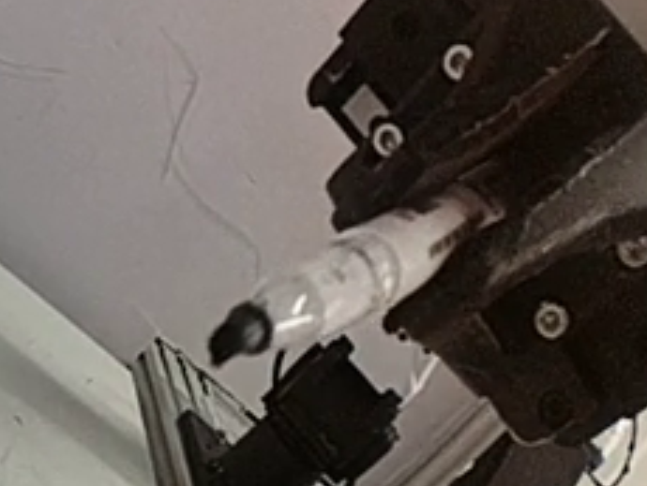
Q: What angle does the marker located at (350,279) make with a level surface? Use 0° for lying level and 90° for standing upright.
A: 25 degrees
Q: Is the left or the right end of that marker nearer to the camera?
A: left
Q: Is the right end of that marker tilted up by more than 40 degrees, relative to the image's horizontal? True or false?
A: false
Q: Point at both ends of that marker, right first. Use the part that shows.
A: (488,196) and (210,356)
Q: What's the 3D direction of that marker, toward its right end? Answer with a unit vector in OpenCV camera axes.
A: x=0.45, y=-0.20, z=0.87
